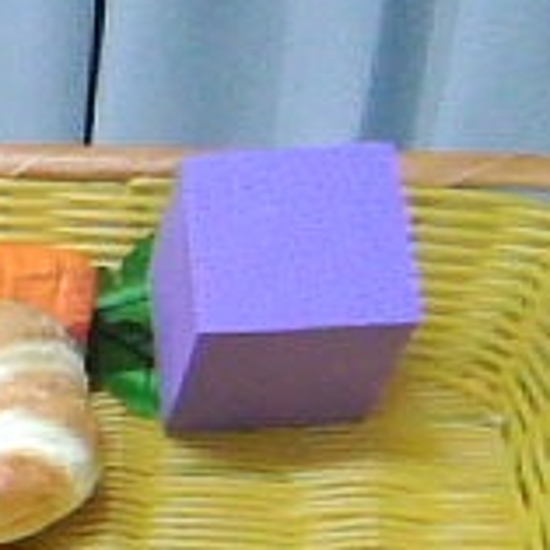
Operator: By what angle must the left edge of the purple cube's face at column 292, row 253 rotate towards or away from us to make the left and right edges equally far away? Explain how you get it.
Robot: Normal (right, down, forward): (0.15, -0.49, -0.86)
Result: Turn it away from us by 11 degrees.
